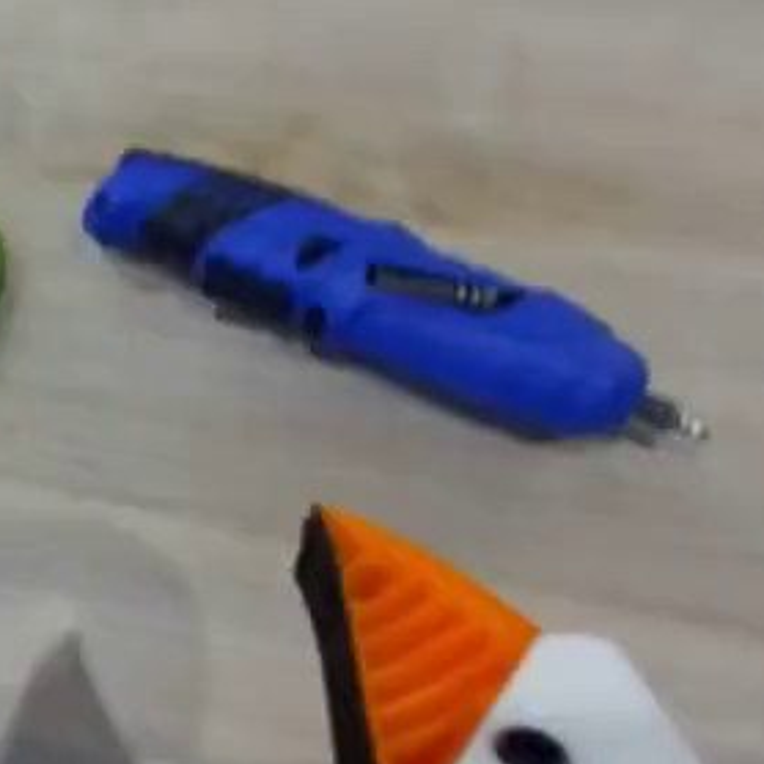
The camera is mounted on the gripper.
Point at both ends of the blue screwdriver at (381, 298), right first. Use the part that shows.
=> (703, 440) and (100, 175)
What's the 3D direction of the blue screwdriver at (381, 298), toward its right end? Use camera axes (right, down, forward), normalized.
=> x=0.89, y=0.45, z=-0.10
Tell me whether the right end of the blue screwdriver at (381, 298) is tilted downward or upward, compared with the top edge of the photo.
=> Downward.
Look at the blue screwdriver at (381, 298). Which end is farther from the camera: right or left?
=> The left end.
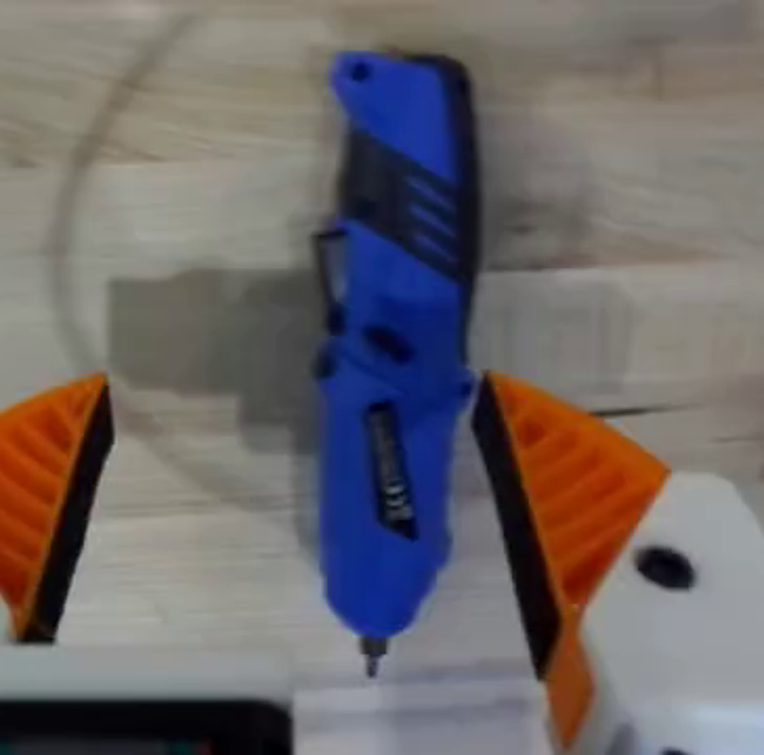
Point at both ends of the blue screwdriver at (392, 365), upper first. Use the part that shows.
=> (406, 52) and (378, 675)
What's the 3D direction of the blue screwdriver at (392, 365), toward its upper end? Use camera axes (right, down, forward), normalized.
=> x=0.04, y=-0.97, z=-0.22
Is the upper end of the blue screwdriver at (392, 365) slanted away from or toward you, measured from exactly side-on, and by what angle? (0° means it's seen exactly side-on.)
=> Toward me by 14 deg.
